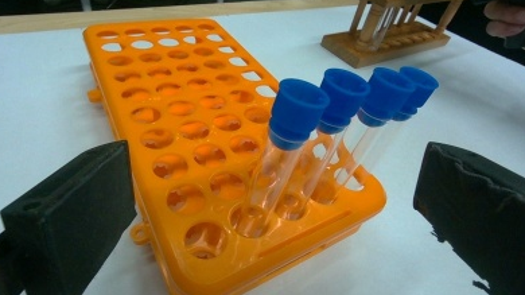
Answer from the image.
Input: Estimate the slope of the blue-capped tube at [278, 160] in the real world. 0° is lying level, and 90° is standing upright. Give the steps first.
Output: Ends: upper [307, 82]; lower [249, 238]
Axis, lower to upper (right, down, forward): (0.19, -0.65, -0.74)
Up: (0.19, -0.70, -0.69)
Result: 86 degrees
